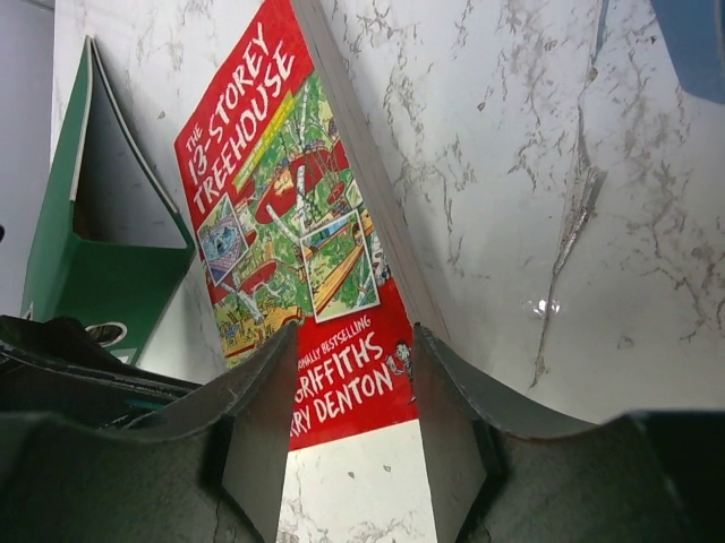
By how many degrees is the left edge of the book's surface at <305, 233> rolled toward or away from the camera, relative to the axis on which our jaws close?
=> Away by 44 degrees.
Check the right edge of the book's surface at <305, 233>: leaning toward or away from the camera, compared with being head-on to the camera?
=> Toward.
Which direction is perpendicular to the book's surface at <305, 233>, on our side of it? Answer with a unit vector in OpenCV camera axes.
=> x=-0.69, y=0.04, z=-0.73
